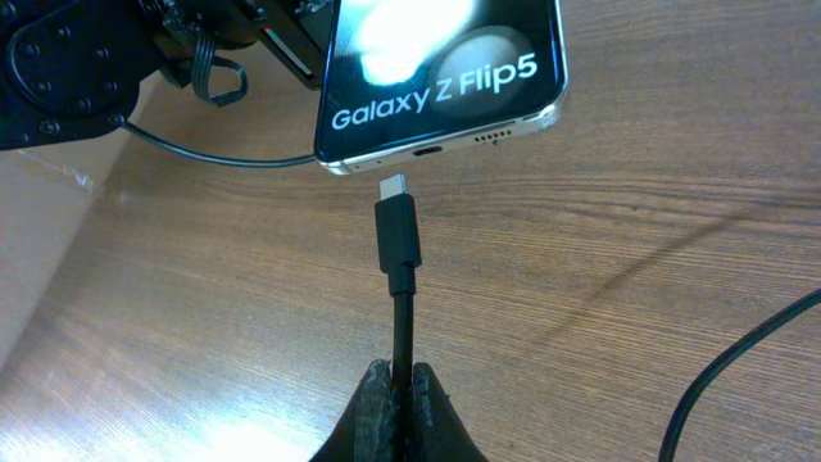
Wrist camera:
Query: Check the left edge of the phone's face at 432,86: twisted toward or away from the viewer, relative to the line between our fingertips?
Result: Away from the viewer.
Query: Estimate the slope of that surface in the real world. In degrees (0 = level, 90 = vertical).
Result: 8°.
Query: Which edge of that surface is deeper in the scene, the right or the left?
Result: The left edge.
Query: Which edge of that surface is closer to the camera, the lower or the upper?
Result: The lower edge.
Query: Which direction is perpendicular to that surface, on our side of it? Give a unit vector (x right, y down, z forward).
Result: (-0.43, -0.26, -0.87)
